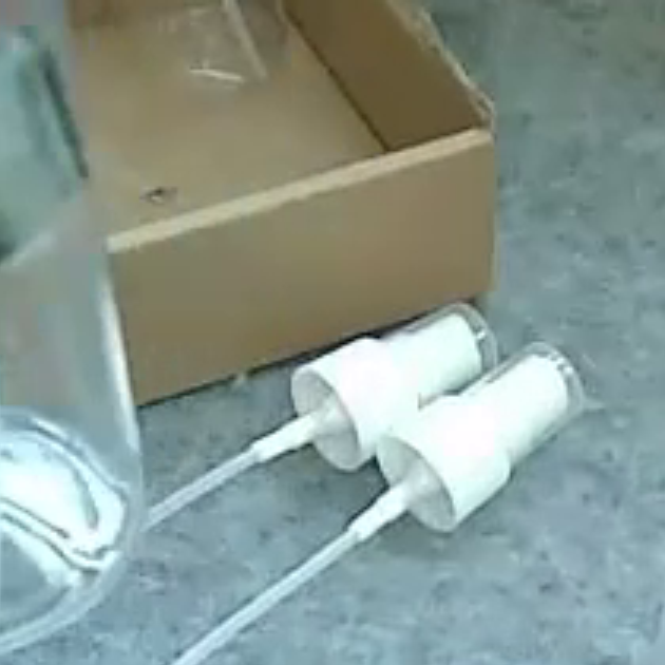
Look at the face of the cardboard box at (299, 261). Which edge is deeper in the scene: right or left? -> Right.
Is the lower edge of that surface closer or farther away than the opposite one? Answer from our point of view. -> Farther away.
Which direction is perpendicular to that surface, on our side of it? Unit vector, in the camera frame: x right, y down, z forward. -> (0.36, 0.61, -0.70)
